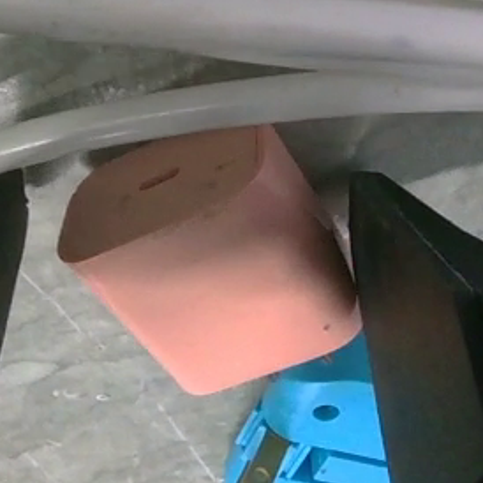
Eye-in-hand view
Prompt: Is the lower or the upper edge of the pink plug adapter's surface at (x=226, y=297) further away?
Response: the lower edge

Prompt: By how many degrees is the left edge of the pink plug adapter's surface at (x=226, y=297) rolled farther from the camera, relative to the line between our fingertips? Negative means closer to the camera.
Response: 1

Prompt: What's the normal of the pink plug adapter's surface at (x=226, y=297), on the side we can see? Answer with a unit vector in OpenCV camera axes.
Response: [0.00, 0.68, -0.73]

